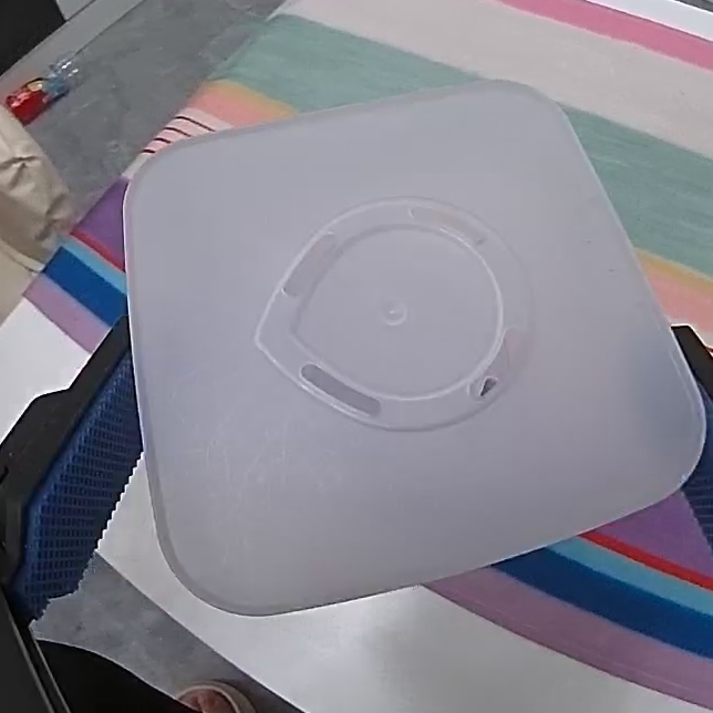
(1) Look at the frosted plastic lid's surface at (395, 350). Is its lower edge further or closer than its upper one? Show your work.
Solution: Normal (right, down, forward): (-0.04, -0.22, -0.97)
Result: Closer.
